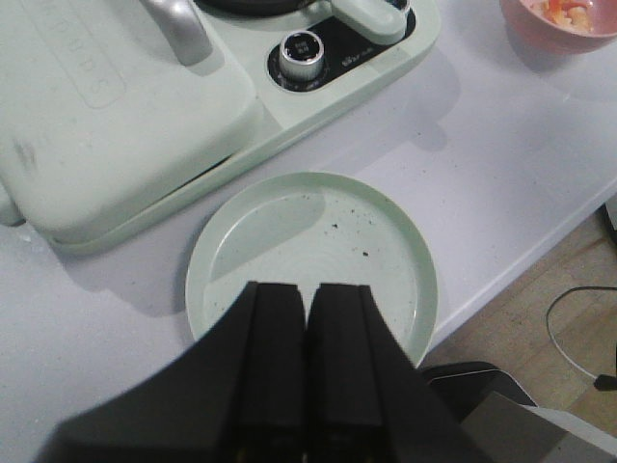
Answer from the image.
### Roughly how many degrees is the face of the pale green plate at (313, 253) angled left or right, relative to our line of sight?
Right by 5 degrees

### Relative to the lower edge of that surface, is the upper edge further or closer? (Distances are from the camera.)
Further

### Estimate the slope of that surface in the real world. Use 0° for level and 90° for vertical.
2 degrees

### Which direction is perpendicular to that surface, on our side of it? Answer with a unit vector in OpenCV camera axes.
[0.07, -0.30, -0.95]

